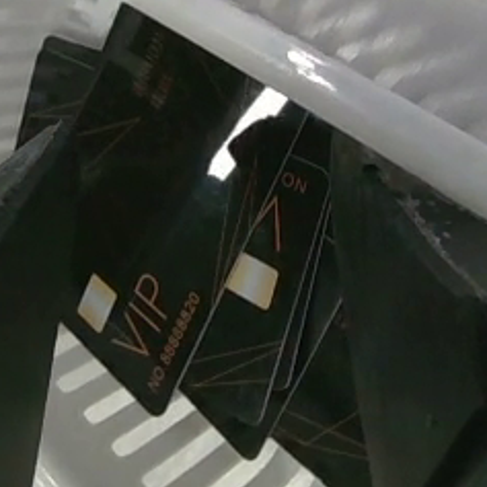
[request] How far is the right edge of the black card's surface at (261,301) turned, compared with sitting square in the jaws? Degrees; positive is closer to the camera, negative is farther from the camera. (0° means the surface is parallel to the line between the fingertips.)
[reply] 39
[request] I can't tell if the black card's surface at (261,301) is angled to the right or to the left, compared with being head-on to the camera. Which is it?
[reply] left
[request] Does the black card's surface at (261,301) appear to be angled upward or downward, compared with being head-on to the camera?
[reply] down
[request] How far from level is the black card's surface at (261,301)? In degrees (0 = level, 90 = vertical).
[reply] 2 degrees
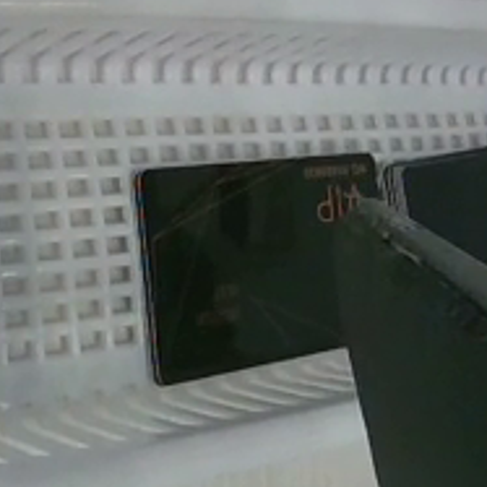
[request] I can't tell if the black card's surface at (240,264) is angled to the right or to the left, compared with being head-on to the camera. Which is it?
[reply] right
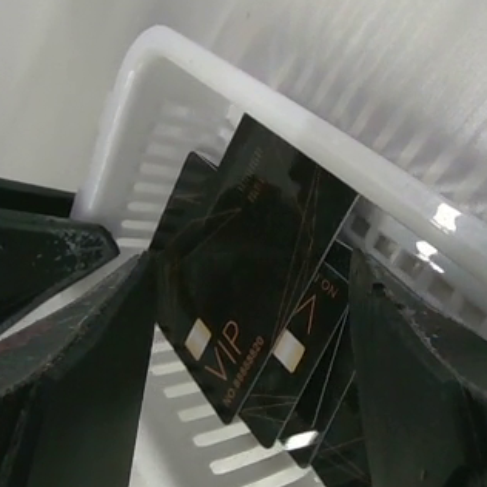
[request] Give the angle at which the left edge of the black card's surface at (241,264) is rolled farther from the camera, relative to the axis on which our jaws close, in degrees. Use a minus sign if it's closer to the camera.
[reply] 48
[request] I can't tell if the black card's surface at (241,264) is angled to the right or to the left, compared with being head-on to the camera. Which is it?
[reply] left
